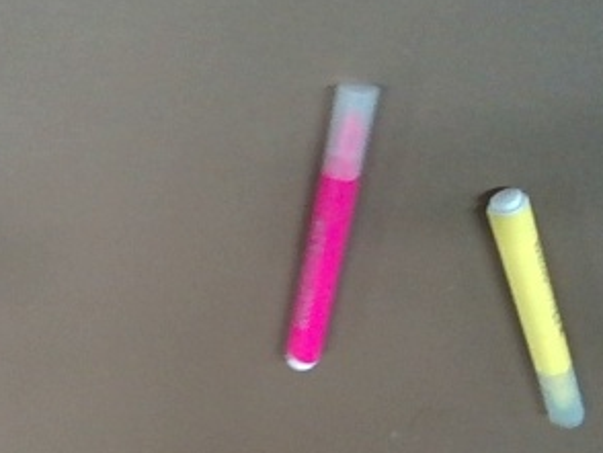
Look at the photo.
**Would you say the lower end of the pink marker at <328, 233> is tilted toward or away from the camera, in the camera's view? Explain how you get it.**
Ends: lower <298, 370>; upper <360, 85>
Axis, upper to lower (right, down, forward): (-0.16, 0.91, 0.38)
Result: away

